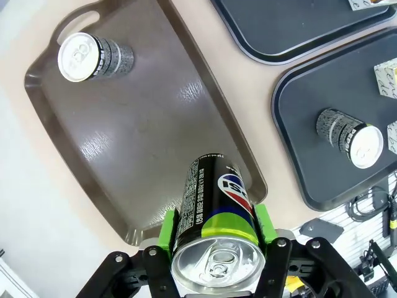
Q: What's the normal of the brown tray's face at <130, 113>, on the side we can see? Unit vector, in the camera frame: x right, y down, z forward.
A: (-0.07, 0.36, -0.93)
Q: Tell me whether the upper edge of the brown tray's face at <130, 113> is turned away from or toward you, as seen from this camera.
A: toward me
